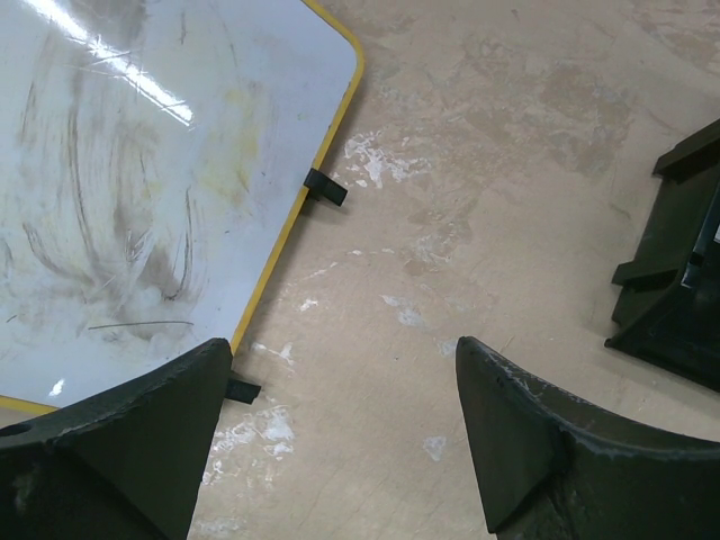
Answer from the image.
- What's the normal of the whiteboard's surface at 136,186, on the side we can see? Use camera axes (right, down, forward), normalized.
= (0.51, 0.08, -0.86)
